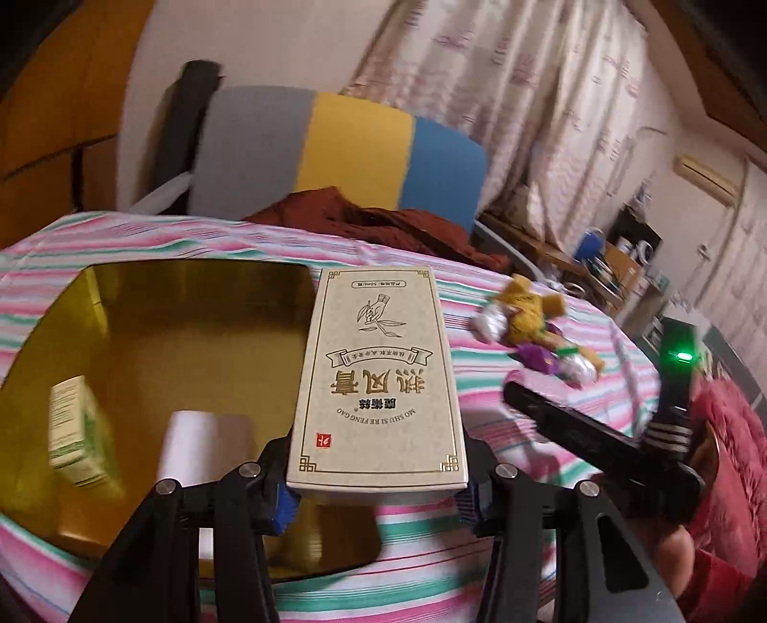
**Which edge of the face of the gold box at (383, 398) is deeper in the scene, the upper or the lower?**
Upper

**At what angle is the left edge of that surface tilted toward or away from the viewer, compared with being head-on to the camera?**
Toward by 1°

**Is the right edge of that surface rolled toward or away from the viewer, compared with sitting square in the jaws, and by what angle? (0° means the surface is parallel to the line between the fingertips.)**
Toward by 1°

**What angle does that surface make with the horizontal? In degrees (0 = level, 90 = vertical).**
21°

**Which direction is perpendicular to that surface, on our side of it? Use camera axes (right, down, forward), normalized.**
(0.01, -0.68, -0.73)

